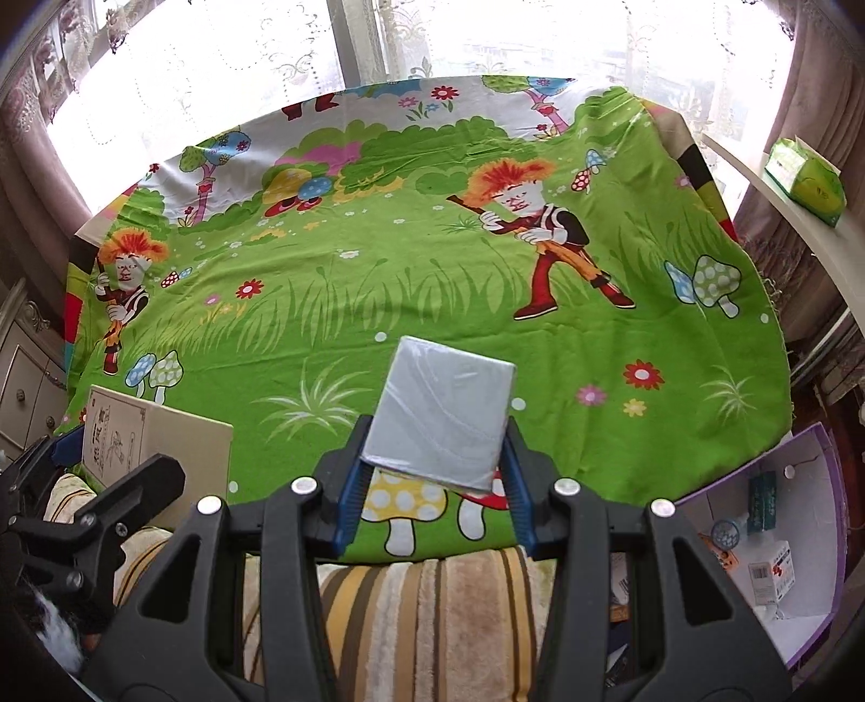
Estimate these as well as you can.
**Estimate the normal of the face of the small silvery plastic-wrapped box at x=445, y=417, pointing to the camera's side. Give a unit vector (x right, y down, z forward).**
[-0.07, -0.44, -0.89]

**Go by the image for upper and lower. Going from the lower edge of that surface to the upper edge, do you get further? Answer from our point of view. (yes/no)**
yes

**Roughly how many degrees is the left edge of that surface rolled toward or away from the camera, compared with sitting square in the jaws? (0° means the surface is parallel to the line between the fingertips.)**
3° away

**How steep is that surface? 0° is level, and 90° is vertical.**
8°

